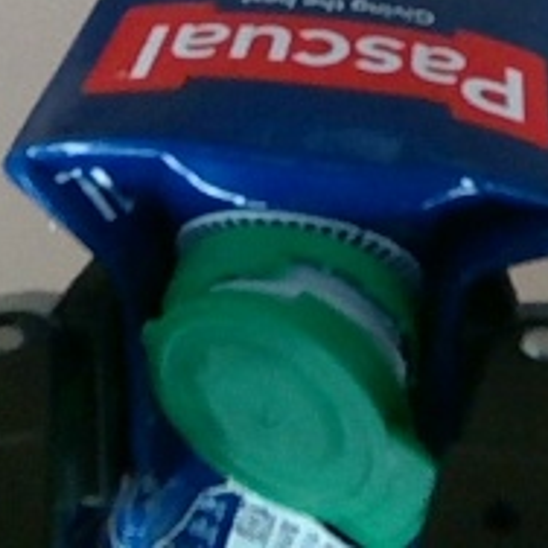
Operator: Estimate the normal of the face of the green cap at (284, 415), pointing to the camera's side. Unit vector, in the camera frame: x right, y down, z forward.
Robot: (-0.30, 0.64, -0.71)
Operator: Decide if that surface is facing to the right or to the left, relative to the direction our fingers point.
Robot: left
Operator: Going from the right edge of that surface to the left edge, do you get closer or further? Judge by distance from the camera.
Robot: further
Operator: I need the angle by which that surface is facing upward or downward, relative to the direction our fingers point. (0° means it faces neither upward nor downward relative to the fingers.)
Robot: 16° down
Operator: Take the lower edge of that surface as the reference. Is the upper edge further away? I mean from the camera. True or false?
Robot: false
